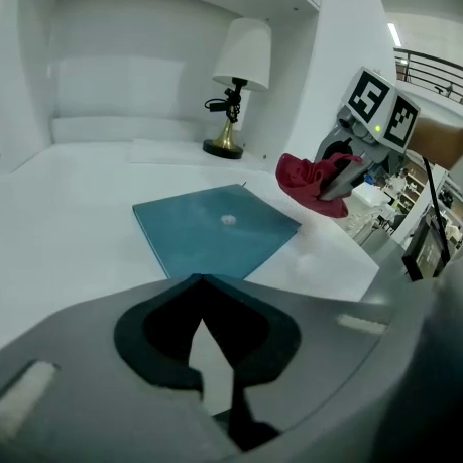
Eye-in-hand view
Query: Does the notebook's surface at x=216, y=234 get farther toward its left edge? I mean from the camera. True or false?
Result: false
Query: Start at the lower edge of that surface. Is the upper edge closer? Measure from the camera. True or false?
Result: false
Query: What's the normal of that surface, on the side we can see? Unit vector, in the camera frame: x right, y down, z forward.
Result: [0.32, -0.70, -0.65]
